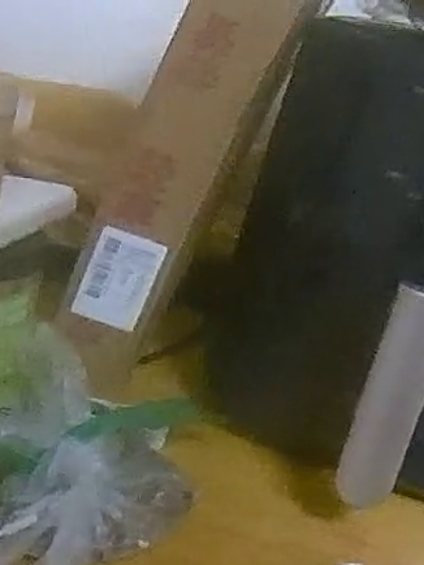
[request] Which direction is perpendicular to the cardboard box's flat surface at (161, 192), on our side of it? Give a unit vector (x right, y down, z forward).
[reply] [-0.12, 0.25, -0.96]
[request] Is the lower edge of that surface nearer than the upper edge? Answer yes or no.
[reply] No
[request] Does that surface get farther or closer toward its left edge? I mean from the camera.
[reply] Farther
